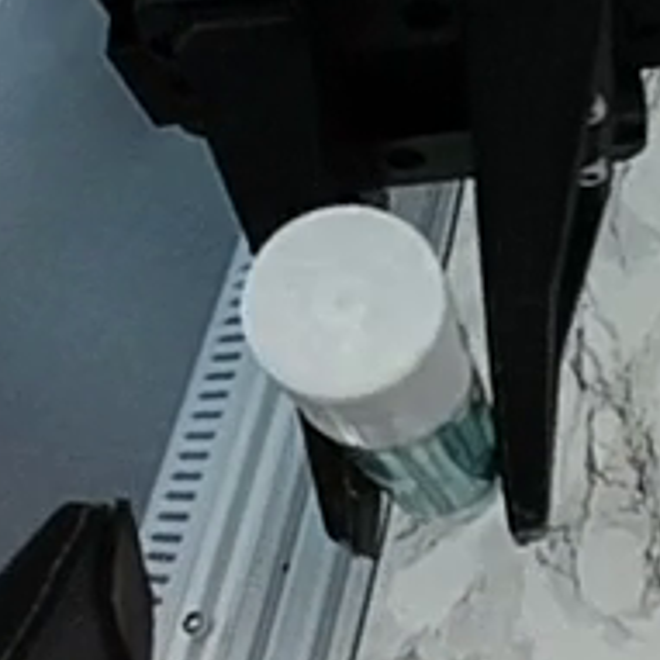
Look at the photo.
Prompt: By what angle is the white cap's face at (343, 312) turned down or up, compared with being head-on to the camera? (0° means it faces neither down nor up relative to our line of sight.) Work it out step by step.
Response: Normal (right, down, forward): x=-0.13, y=-0.12, z=-0.98
Result: Up by 8°.

